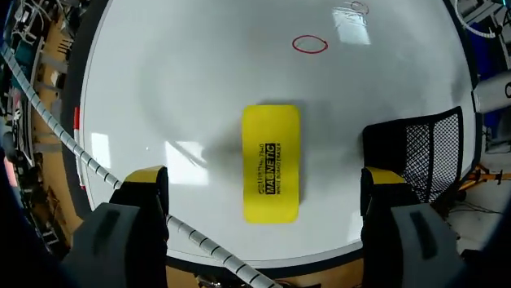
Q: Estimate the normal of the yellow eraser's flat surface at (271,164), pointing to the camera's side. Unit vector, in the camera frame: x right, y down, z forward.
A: x=-0.04, y=0.11, z=-0.99
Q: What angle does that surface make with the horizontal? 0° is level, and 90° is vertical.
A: 2°
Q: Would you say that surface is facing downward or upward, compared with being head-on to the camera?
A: downward
